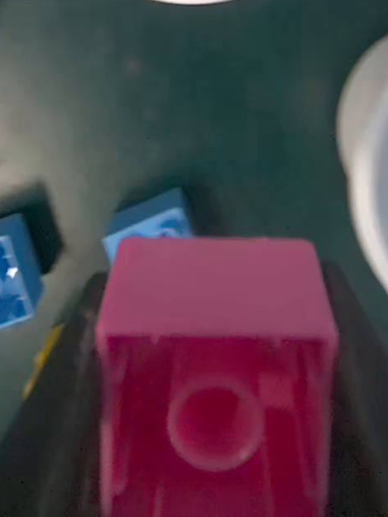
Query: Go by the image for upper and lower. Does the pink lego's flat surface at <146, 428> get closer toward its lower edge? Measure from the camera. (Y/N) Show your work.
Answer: Normal (right, down, forward): (0.09, 0.45, -0.89)
Result: N
